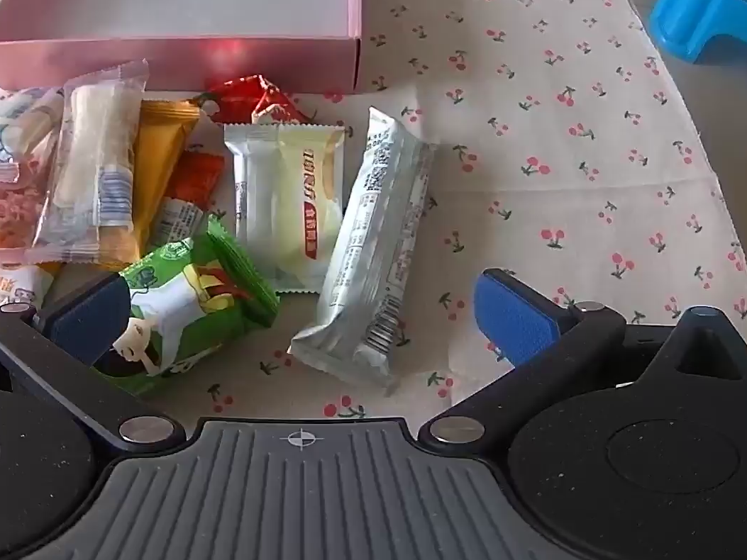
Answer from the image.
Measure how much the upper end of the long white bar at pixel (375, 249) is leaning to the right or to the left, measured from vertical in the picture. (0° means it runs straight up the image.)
to the right by 12°
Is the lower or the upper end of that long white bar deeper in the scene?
the upper end
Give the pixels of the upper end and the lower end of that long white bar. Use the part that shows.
(402, 114) and (345, 383)
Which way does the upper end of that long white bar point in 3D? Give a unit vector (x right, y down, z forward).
[0.19, -0.93, 0.31]
